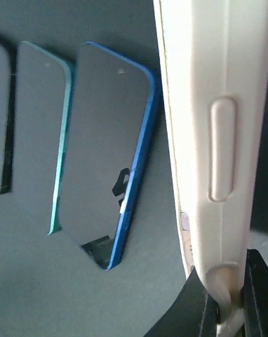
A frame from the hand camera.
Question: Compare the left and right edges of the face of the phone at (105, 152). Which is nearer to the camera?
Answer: right

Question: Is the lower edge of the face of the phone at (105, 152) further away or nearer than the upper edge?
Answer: further away

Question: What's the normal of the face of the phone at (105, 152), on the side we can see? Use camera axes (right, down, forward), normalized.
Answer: [-0.76, 0.15, -0.63]

